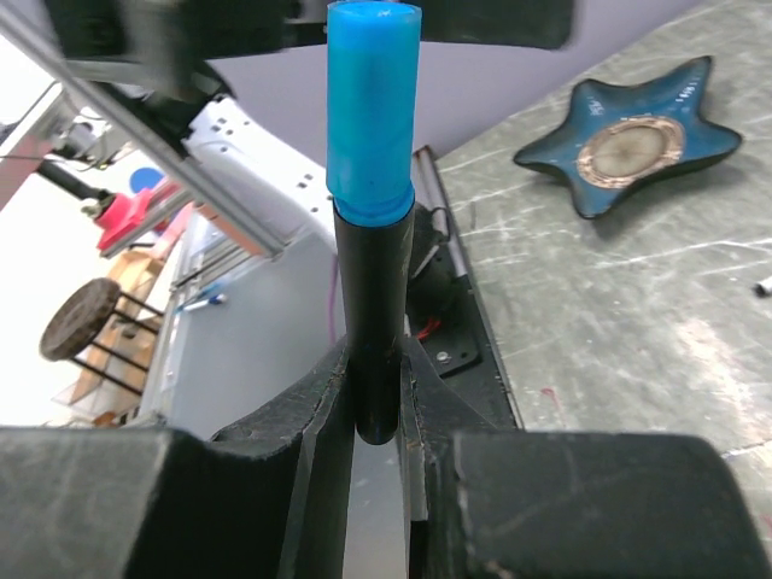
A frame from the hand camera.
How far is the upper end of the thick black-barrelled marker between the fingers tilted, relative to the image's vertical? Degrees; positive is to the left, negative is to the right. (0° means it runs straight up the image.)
1

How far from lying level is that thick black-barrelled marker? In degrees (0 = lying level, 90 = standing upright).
56°.

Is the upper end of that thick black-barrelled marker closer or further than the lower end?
Closer.

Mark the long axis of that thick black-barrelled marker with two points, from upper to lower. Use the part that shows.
370,1 and 379,443

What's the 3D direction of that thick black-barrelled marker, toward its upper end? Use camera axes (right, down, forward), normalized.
x=0.00, y=-0.78, z=-0.63

